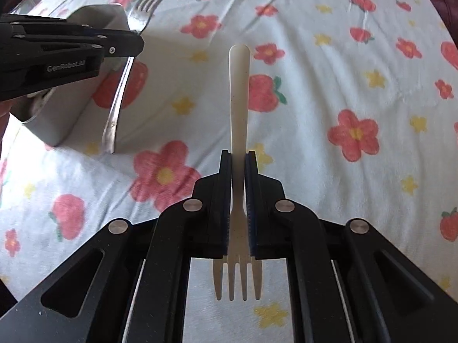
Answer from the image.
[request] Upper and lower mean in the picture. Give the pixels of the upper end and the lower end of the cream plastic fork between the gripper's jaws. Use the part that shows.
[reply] (240, 44) and (237, 300)
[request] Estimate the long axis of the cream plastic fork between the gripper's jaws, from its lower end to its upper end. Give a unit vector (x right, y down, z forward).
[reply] [0.02, -0.99, 0.11]
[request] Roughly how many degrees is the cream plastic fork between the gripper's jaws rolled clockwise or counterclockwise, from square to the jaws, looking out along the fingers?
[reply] 1° clockwise.
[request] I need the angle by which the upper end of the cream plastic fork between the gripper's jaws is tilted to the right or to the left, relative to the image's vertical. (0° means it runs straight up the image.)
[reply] 1° to the right.
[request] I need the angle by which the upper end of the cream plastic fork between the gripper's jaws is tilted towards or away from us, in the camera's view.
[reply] 8° away from us.
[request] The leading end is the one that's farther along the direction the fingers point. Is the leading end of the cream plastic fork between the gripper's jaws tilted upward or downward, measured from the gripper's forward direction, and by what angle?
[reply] 52° upward.
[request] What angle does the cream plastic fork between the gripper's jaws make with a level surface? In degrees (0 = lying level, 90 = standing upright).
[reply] 13°.
